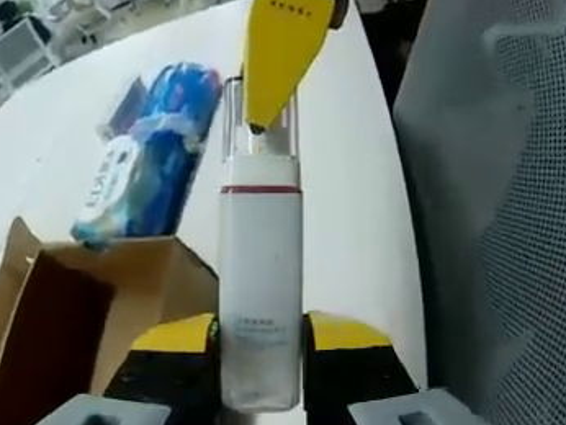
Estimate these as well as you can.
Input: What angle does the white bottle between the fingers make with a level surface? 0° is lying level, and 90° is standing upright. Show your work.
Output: Ends: lower (x=259, y=411); upper (x=263, y=78)
Axis, upper to lower (right, down, forward): x=0.00, y=1.00, z=-0.02
Up: x=-0.25, y=-0.56, z=-0.79
Result: 33°.
